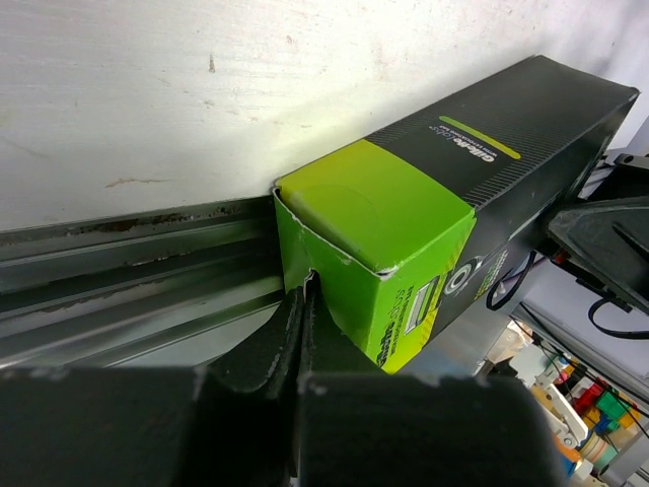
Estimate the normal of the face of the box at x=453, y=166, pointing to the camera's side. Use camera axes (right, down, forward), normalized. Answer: (0.07, -0.65, -0.76)
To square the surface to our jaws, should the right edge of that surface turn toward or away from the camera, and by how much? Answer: Turn it 4° toward the camera
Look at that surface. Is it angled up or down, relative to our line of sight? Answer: Up
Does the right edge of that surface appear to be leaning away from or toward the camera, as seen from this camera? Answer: Away
